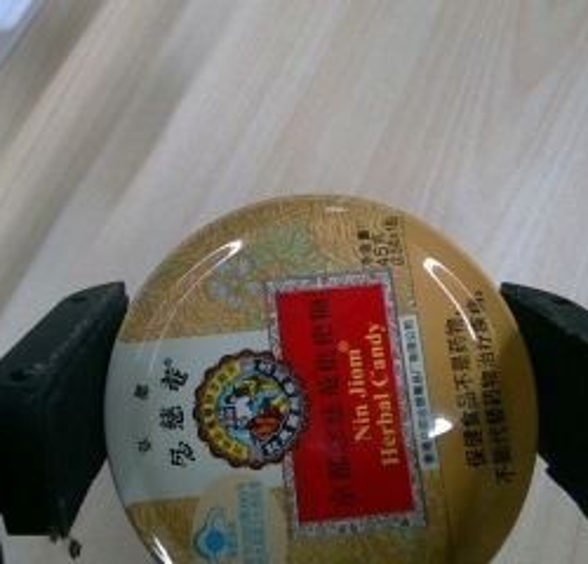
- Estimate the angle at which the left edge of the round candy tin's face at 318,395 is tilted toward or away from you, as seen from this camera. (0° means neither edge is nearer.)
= toward by 6°
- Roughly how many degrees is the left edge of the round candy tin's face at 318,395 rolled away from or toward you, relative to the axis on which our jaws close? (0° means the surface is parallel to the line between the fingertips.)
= 0°
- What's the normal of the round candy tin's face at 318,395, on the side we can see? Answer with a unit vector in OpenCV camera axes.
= [0.05, -0.15, -0.99]
